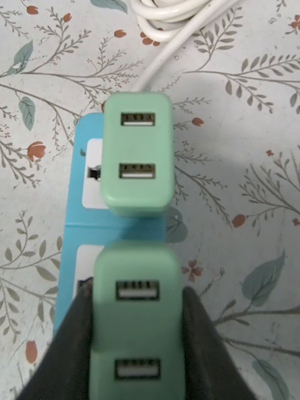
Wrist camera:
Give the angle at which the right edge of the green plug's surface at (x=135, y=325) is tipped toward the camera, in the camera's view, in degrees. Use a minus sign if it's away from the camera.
-2
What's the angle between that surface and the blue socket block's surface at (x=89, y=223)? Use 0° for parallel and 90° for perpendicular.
6 degrees
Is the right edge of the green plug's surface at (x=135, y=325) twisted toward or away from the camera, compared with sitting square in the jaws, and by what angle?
2 degrees away from the camera
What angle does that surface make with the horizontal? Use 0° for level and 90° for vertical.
6 degrees
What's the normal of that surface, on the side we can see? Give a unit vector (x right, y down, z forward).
[0.09, -0.05, -0.99]
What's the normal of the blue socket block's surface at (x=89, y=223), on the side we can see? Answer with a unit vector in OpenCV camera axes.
[-0.01, -0.11, -0.99]
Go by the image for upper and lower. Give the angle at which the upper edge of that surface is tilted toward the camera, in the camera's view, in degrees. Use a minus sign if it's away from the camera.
-3
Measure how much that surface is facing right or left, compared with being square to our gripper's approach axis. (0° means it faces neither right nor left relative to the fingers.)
4 degrees left
